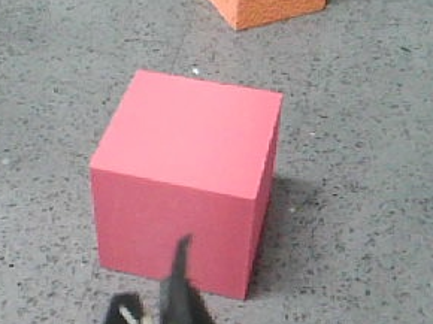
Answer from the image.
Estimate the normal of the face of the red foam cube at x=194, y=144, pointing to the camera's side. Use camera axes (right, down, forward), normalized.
x=0.04, y=-0.72, z=-0.70

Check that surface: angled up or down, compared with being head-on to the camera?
up

